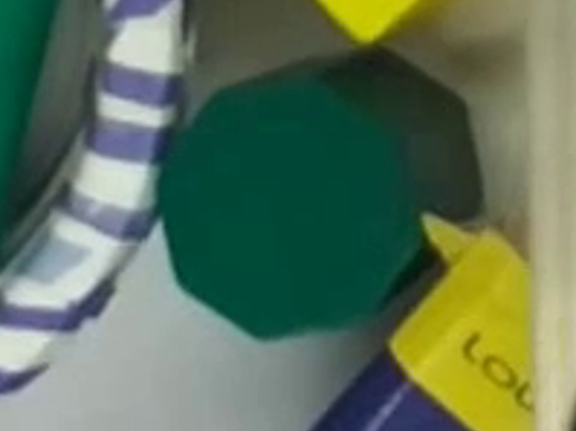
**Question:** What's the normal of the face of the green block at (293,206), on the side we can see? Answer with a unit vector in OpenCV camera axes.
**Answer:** (-0.31, 0.21, -0.93)

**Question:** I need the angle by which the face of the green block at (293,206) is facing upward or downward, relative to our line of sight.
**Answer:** 12° downward

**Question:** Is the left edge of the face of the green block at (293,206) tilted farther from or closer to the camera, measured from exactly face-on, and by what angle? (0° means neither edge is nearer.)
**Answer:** 19° farther from the camera

